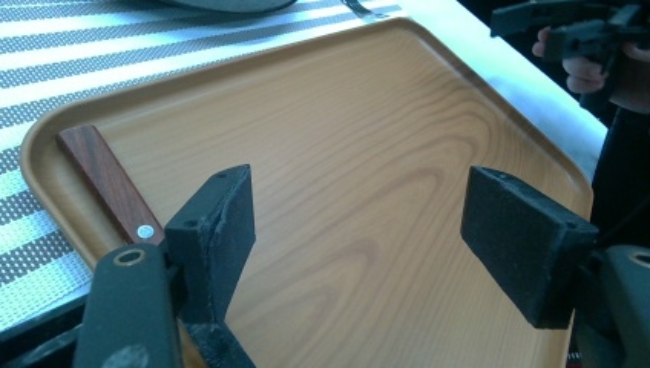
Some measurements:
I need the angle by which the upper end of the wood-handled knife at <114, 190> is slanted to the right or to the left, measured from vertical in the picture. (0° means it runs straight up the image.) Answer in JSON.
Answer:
{"direction": "left", "degrees": 34}
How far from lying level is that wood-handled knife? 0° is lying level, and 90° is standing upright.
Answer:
1°
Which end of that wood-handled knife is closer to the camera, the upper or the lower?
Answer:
lower
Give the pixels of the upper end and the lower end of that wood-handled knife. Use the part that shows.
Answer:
<72, 127> and <152, 247>
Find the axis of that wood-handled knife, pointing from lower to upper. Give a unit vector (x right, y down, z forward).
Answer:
x=-0.63, y=-0.75, z=0.19
